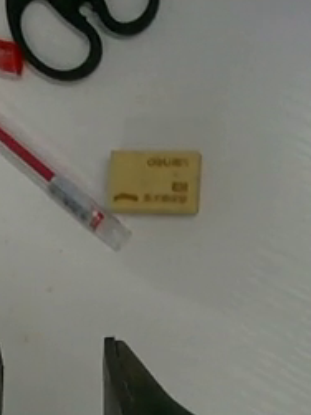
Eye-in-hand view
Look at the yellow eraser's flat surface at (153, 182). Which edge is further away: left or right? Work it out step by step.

Normal (right, down, forward): x=-0.17, y=-0.07, z=-0.98
Result: left

